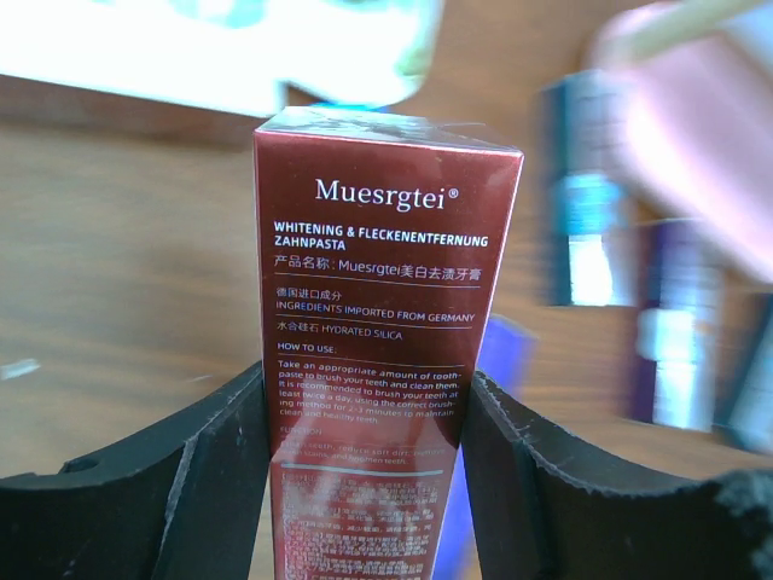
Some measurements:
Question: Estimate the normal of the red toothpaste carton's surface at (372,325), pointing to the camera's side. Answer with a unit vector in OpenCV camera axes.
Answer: (0.02, 0.43, -0.90)

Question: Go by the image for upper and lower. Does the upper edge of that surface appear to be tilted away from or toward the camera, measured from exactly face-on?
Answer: toward

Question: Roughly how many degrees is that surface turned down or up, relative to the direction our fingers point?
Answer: 22° up

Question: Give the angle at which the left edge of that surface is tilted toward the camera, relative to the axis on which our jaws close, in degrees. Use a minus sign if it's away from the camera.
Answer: 1

